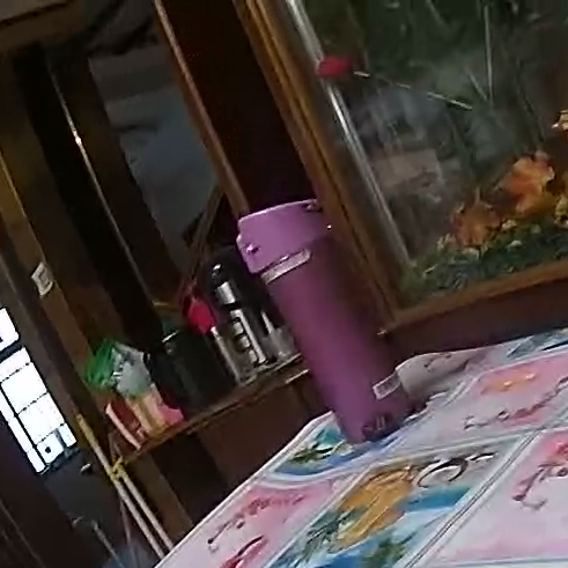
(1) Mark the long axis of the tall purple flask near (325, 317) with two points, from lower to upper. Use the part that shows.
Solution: (386, 433) and (267, 202)
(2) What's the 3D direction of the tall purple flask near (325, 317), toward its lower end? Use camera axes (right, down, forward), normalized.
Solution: [0.48, 0.88, -0.03]
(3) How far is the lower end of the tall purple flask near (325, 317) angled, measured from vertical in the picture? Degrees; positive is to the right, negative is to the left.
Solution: 27
